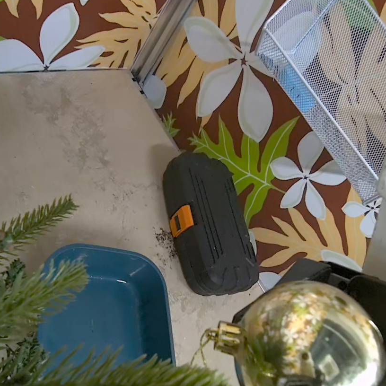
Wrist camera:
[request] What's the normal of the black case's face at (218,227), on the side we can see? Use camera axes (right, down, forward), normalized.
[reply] (0.57, -0.50, -0.65)
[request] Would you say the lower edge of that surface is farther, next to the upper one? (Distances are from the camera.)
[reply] No
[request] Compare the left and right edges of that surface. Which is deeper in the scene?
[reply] The right edge
